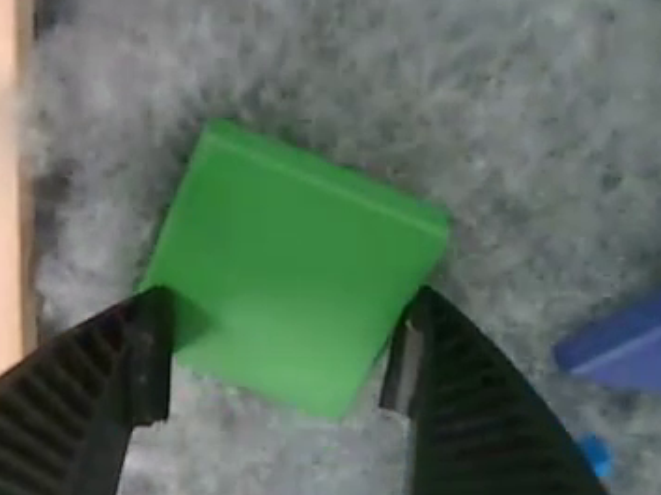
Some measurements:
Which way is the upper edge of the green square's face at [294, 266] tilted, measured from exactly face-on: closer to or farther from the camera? closer
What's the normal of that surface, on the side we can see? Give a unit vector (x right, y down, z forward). [0.01, 0.51, -0.86]
